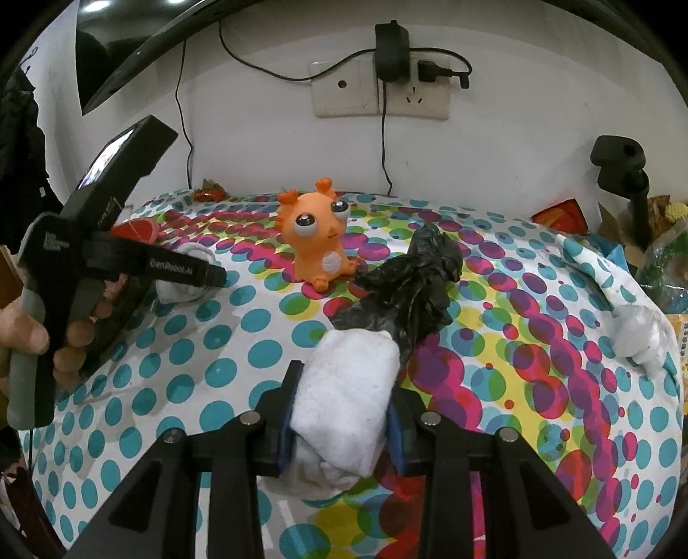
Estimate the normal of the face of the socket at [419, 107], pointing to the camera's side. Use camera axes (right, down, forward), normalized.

[-0.28, 0.68, -0.68]

